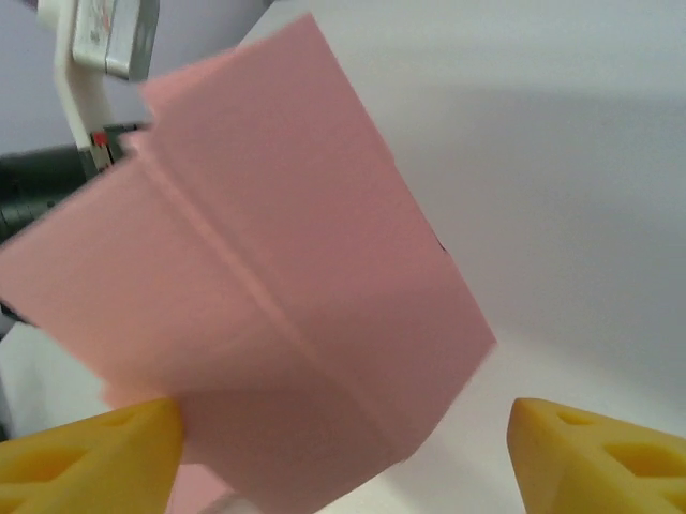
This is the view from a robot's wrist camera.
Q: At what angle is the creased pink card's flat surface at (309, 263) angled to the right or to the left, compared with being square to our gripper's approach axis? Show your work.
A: Normal (right, down, forward): [0.43, 0.07, -0.90]
Fingers: [0.01, -0.44, 0.90]
Result: right by 28 degrees
